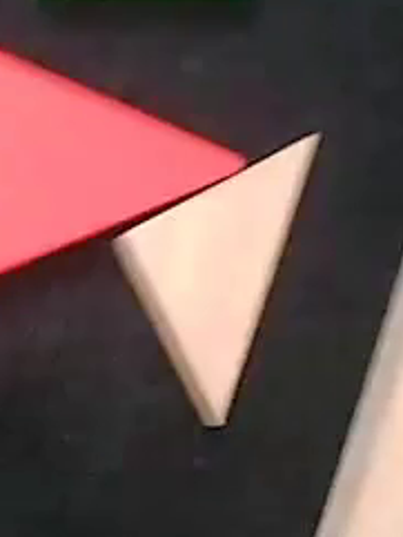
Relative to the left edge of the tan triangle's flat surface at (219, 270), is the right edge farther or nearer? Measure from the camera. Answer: Farther
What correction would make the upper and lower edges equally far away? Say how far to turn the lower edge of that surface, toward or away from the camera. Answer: Turn it 6 degrees away from the camera
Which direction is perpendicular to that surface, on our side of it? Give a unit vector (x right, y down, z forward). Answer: [0.33, -0.10, -0.94]
